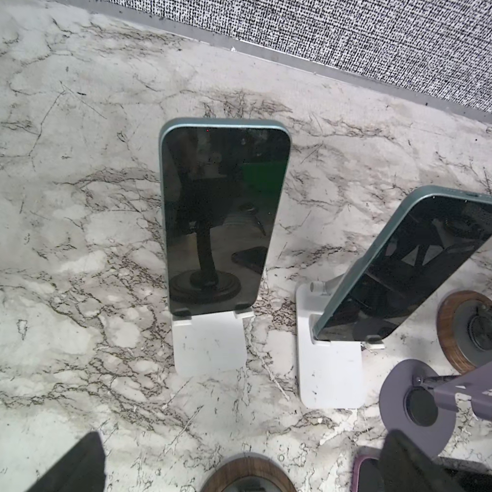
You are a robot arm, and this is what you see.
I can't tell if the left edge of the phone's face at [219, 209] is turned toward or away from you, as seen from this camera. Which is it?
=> toward me
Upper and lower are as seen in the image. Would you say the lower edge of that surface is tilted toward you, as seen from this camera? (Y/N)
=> N
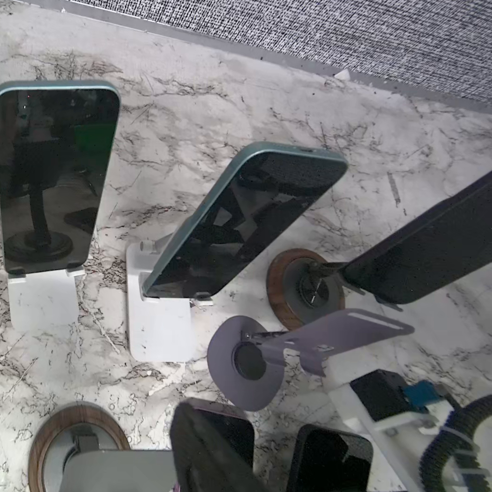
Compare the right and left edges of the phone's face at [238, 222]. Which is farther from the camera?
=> the right edge
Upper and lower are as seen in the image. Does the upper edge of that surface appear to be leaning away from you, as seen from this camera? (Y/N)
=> N
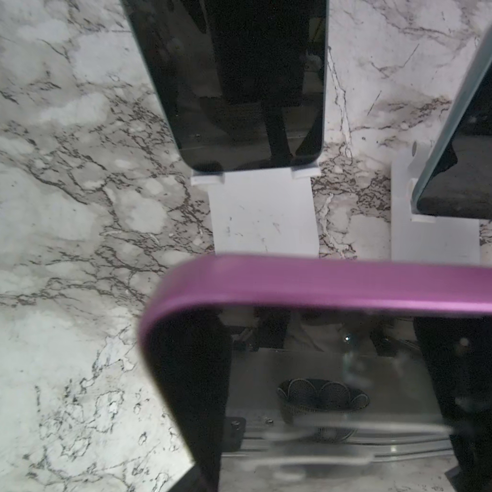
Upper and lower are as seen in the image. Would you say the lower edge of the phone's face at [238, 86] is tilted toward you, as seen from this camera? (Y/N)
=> N
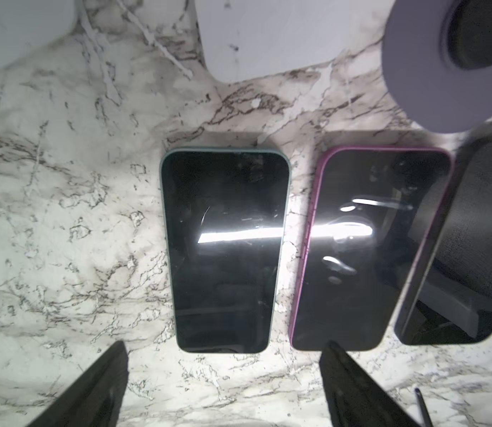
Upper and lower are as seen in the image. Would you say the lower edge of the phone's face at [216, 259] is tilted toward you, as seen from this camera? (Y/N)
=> N
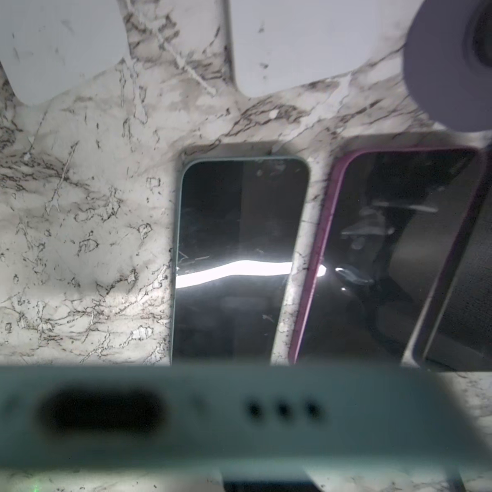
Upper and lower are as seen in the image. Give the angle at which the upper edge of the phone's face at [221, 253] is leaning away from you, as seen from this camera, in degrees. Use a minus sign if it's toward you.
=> -24
